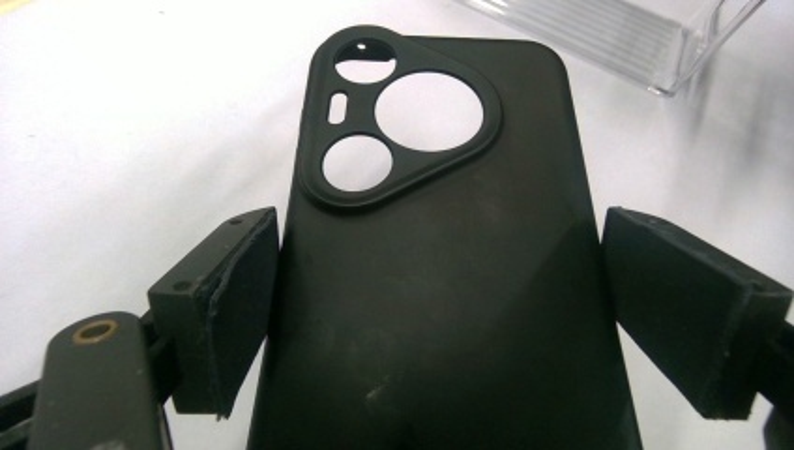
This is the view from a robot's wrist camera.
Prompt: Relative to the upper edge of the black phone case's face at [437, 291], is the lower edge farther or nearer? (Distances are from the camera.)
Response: Nearer

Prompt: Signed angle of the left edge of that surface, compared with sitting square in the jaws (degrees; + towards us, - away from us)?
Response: -2

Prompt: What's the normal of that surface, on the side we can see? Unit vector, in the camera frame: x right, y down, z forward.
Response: (-0.03, -0.36, -0.93)

